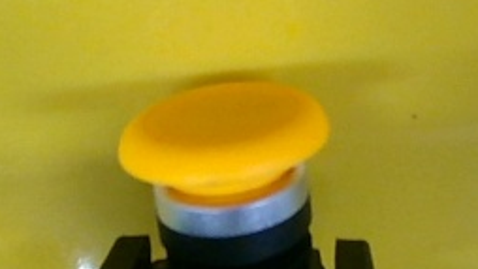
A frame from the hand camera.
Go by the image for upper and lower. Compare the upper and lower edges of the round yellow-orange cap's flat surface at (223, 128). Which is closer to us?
Lower

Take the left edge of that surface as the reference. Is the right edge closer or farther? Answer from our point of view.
Closer

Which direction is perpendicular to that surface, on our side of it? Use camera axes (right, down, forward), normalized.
x=-0.13, y=-0.85, z=-0.50

